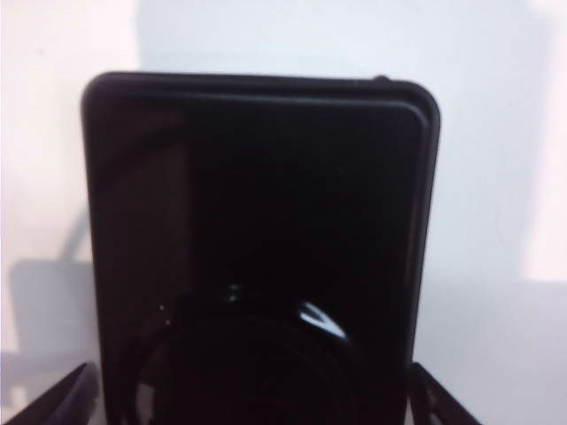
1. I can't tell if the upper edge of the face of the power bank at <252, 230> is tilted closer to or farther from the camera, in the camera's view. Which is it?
closer to the camera
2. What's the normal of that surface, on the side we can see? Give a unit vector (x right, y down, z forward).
x=-0.05, y=0.15, z=-0.99
